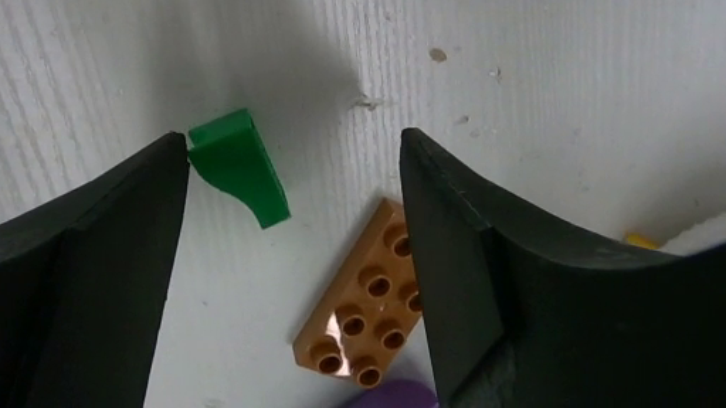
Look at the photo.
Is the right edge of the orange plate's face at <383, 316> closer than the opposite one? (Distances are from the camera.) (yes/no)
no
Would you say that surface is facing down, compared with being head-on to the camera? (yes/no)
yes
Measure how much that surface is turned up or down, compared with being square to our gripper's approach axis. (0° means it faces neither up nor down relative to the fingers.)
up by 36°
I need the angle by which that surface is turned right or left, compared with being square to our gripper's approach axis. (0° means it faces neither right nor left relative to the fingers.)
right by 11°
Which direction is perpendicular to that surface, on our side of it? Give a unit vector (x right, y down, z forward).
(0.23, 0.44, -0.87)
